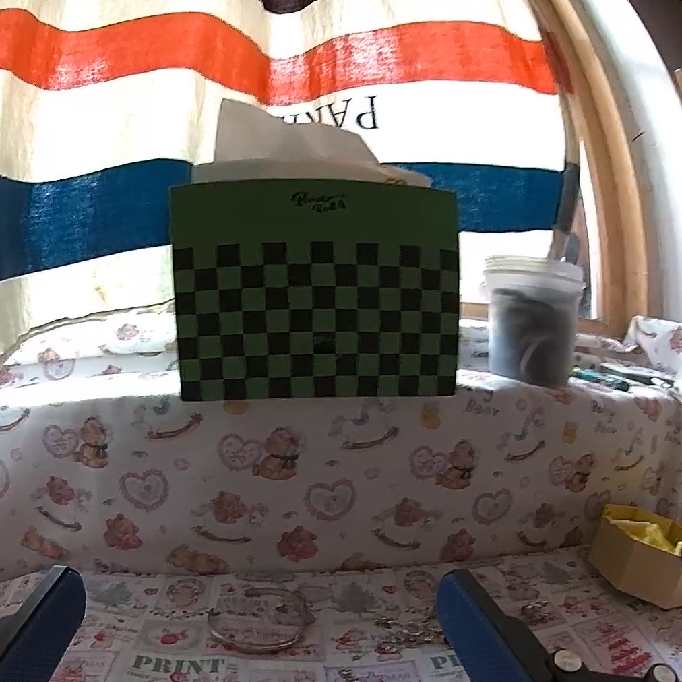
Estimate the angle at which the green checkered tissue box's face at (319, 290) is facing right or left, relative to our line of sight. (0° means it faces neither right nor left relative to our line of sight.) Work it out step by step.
Normal (right, down, forward): (0.18, 0.11, -0.98)
Result: right by 8°
